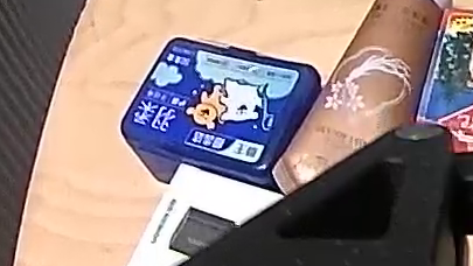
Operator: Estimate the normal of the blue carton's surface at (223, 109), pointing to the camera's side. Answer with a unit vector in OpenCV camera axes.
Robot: (-0.41, -0.59, -0.70)
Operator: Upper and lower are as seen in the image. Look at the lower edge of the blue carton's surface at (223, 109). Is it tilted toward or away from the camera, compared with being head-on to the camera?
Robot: toward the camera
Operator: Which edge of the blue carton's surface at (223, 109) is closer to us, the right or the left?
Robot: the right edge
